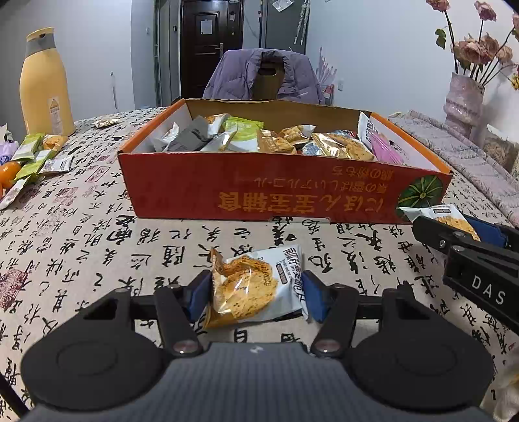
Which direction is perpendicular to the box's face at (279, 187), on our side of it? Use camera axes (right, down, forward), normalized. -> x=0.02, y=0.65, z=-0.76
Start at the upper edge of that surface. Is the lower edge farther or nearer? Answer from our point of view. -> Farther
